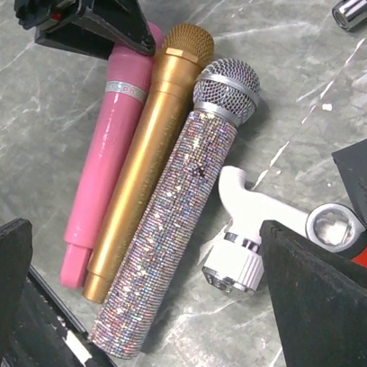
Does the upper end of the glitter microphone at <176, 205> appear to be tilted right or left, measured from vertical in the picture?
right
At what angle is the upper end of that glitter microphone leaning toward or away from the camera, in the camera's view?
0 degrees
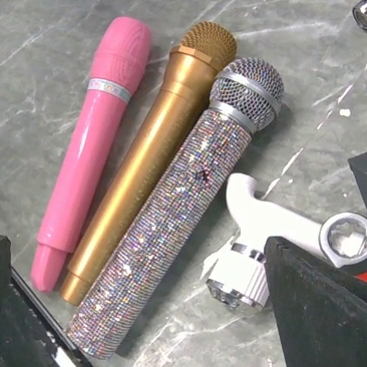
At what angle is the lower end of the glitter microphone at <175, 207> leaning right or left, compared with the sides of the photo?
32 degrees left
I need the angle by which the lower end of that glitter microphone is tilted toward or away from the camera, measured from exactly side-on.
1 degree toward
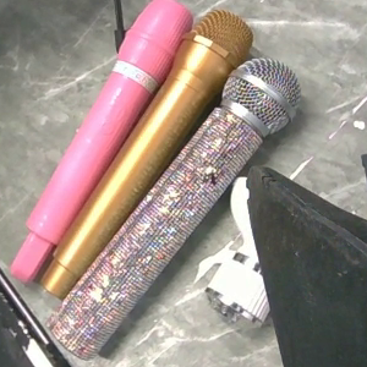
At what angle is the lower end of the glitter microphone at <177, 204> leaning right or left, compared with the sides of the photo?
38 degrees left
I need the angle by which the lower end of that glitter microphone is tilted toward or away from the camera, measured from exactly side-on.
0 degrees
